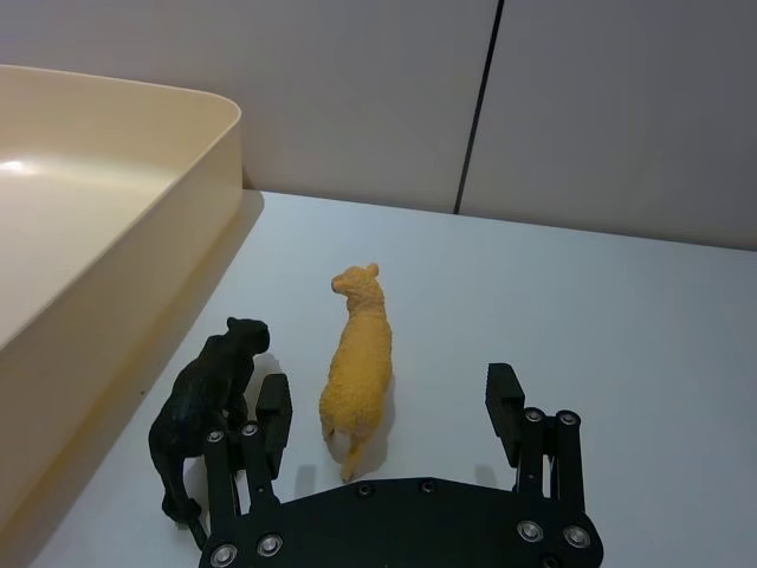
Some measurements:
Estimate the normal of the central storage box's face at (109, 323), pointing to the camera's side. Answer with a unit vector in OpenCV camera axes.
(0.97, 0.25, 0.03)
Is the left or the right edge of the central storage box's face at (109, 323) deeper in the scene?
right
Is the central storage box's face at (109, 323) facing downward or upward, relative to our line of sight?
down
